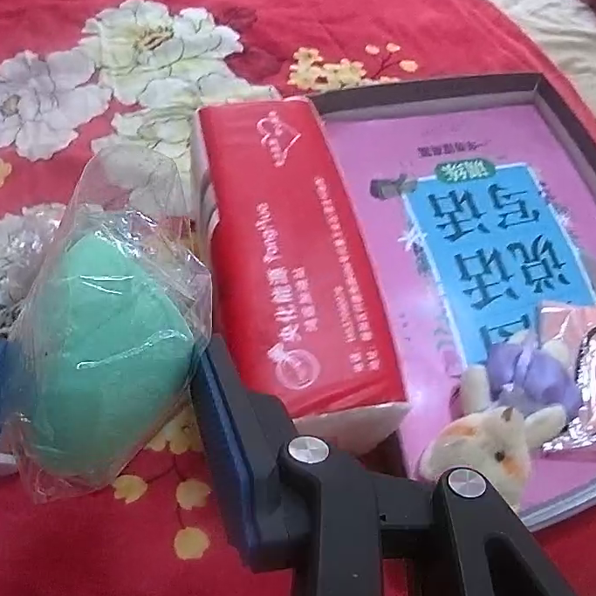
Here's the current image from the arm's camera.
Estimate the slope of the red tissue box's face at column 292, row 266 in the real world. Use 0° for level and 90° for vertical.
2°.

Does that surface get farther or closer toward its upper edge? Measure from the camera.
Farther.

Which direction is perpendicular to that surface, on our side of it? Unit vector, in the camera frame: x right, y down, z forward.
x=0.13, y=-0.49, z=-0.86

